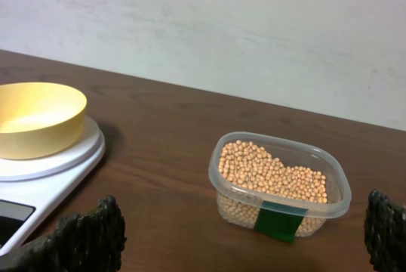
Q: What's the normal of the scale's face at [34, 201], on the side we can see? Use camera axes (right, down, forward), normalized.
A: (0.10, -0.80, -0.59)
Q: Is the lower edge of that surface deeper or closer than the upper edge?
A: closer
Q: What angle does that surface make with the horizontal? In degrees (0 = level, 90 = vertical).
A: 4 degrees
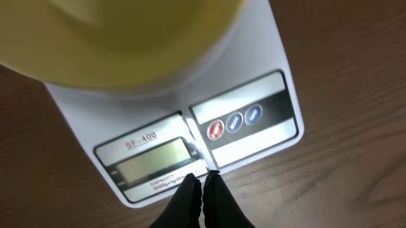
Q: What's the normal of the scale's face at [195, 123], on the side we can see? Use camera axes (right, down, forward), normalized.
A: (0.09, 0.30, -0.95)
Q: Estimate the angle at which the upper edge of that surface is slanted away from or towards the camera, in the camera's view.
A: towards the camera by 20 degrees
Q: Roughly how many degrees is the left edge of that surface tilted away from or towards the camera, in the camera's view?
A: towards the camera by 4 degrees
